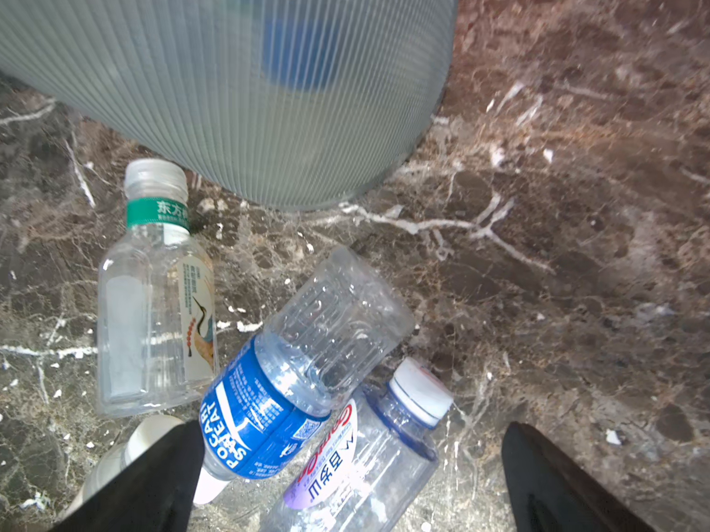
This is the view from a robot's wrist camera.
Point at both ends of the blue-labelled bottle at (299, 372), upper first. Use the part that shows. (386, 281) and (187, 491)
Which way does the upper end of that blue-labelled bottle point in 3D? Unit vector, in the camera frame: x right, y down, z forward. [0.71, -0.70, -0.01]
